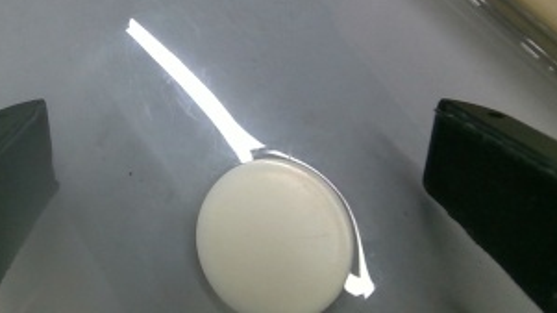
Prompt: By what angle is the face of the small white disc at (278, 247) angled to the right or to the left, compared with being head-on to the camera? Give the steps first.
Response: Normal (right, down, forward): [0.12, -0.27, -0.96]
Result: right by 7 degrees

